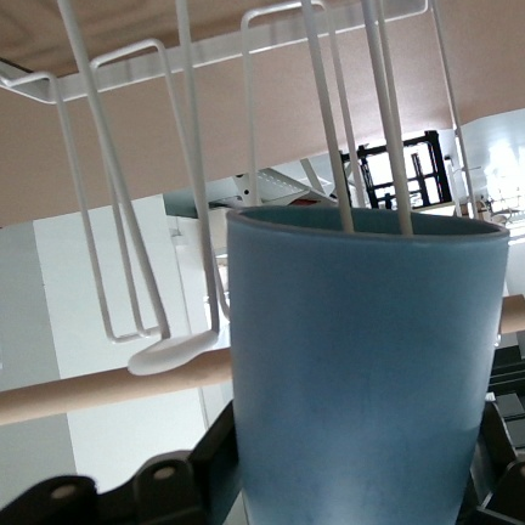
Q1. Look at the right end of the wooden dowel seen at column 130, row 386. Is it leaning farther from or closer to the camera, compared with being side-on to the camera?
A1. Closer

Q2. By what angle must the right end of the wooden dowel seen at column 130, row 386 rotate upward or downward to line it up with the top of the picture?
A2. Turn it 9° down

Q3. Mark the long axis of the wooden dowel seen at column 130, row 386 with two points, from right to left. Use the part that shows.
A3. column 233, row 369 and column 0, row 408

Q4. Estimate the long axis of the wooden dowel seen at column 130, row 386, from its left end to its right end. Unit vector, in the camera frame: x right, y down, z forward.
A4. [0.89, -0.18, -0.41]

